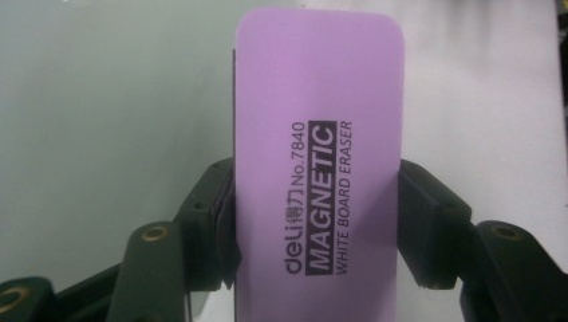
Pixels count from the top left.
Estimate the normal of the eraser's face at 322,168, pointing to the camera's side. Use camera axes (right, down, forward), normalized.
(0.08, 0.03, -1.00)

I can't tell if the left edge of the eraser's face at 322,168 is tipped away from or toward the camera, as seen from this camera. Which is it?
toward the camera

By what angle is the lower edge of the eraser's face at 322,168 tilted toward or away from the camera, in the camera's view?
away from the camera by 3 degrees

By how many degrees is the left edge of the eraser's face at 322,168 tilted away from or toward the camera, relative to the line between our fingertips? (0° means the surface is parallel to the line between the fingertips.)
toward the camera by 4 degrees

